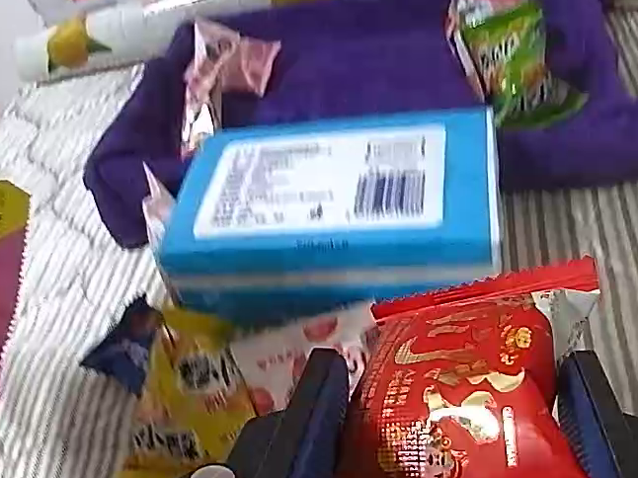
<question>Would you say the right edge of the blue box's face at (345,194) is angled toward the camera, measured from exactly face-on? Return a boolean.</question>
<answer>true</answer>
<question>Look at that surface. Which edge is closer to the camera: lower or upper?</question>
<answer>lower</answer>
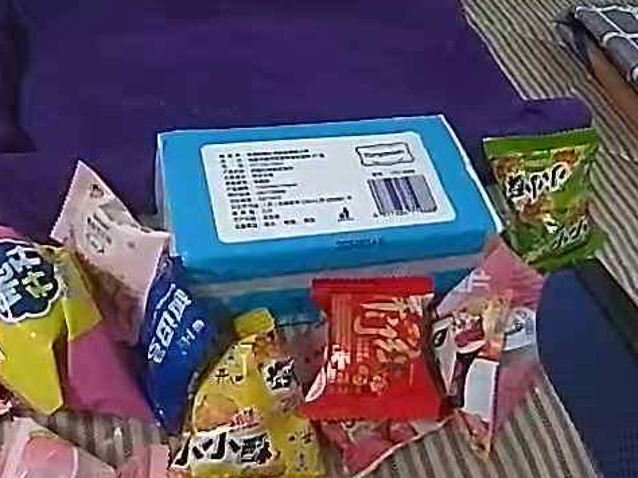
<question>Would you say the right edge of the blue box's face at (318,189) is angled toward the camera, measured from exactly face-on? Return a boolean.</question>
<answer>false</answer>
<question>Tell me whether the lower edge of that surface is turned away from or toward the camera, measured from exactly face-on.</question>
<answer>toward</answer>
